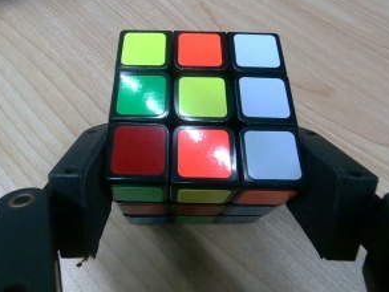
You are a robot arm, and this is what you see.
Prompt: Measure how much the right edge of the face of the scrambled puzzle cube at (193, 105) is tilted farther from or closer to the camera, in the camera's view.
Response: 5° farther from the camera

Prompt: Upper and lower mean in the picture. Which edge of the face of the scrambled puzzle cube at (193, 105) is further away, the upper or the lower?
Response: the upper edge

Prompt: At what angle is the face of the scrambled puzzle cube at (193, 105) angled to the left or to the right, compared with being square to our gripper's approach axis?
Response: 0°

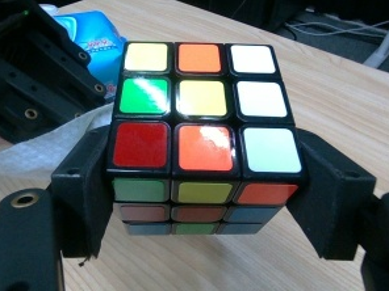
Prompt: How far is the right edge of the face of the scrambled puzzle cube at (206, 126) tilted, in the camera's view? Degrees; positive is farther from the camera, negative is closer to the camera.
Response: 10

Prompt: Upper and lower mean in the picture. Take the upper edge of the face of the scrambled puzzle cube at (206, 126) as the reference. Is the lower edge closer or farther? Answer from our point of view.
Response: closer

